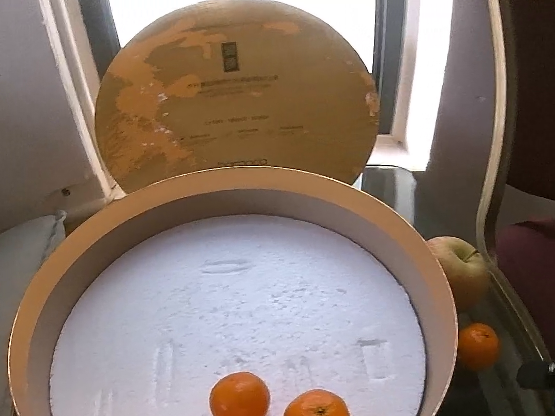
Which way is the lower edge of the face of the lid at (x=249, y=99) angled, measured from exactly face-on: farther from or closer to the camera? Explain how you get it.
Normal (right, down, forward): [0.02, -0.09, -1.00]
Result: Closer to the camera.

